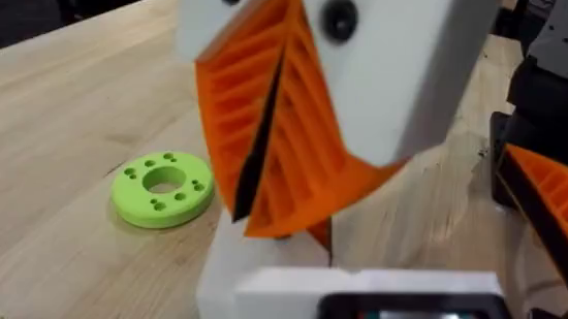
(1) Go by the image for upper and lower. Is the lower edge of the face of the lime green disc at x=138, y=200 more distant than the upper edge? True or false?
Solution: False
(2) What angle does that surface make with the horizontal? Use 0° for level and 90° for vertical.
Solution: 0°
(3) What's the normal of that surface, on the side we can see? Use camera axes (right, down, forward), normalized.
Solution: x=0.06, y=-0.76, z=-0.65
